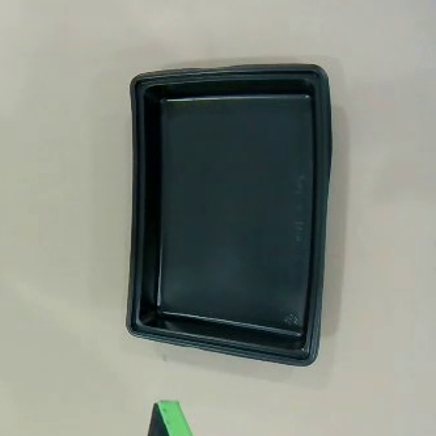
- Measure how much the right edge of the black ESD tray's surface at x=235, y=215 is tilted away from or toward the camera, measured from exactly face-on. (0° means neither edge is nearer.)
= 13° toward
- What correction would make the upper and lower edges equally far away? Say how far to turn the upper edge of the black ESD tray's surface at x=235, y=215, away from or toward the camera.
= 0°
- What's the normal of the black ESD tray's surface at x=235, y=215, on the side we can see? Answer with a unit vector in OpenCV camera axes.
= (-0.25, 0.01, -0.97)
